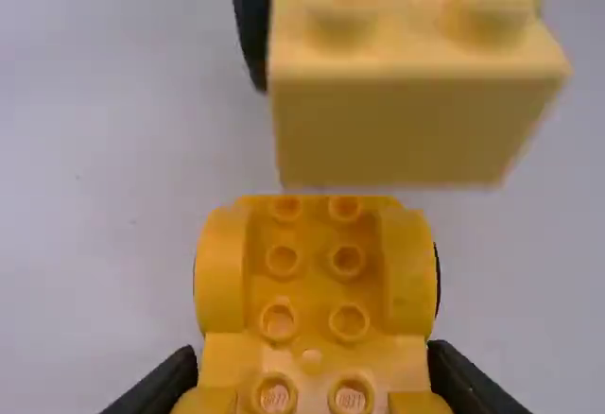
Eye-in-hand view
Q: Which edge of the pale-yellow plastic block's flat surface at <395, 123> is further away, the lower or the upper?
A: the lower edge
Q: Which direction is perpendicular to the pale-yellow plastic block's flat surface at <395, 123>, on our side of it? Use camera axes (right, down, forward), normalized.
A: x=0.00, y=0.81, z=-0.59
